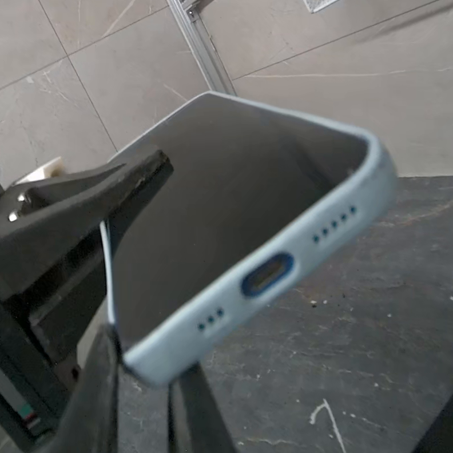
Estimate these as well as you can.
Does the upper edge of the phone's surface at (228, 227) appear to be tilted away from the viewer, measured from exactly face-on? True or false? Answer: True.
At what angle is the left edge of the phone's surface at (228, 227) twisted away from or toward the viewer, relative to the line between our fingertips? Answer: Away by 36 degrees.
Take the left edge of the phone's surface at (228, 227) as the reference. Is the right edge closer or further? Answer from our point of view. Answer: Closer.
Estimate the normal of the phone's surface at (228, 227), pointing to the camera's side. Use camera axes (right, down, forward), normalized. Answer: (-0.52, -0.72, -0.46)
